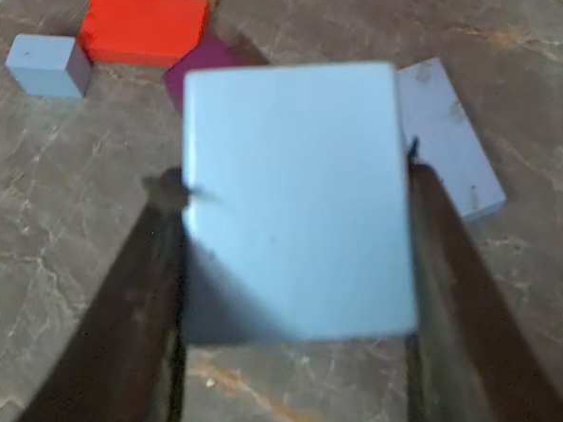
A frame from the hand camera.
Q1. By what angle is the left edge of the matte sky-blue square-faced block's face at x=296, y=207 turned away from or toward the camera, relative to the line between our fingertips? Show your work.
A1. Normal (right, down, forward): [0.02, 0.10, -0.99]
Line between the fingertips: [1.00, 0.01, -0.01]
Result: 1° toward.

